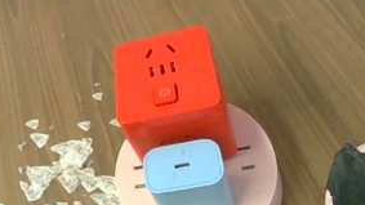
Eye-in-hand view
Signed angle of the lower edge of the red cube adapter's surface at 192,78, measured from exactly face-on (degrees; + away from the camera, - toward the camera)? -35
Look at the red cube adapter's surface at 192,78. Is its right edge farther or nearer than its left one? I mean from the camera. Nearer.
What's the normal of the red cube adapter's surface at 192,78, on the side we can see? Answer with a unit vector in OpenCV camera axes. (-0.22, -0.52, -0.83)
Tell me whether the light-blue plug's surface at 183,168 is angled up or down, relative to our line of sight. Up.
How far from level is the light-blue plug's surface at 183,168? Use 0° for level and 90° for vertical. 1°.
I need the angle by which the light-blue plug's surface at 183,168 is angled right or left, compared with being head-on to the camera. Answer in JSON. {"direction": "left", "degrees": 13}
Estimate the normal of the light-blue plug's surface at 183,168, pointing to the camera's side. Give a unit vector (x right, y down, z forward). (-0.21, -0.53, -0.82)
